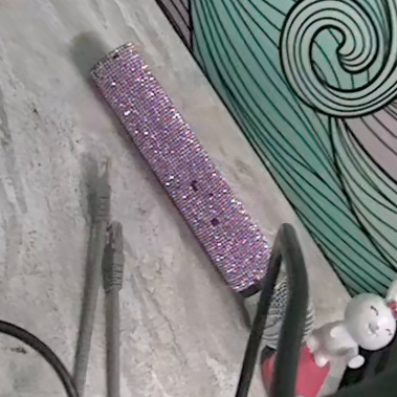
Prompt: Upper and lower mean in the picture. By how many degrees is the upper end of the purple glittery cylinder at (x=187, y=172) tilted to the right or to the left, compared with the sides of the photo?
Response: left by 33°

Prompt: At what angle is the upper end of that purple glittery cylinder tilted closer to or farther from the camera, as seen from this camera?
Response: closer by 2°

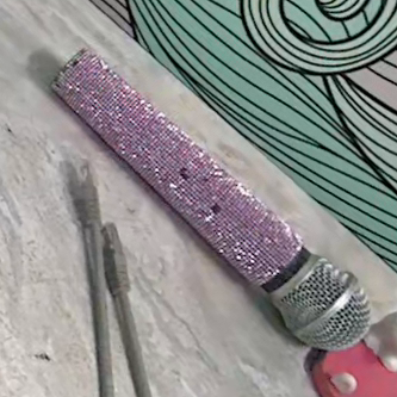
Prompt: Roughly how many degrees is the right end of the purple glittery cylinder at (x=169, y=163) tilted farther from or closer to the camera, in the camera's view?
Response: farther by 2°

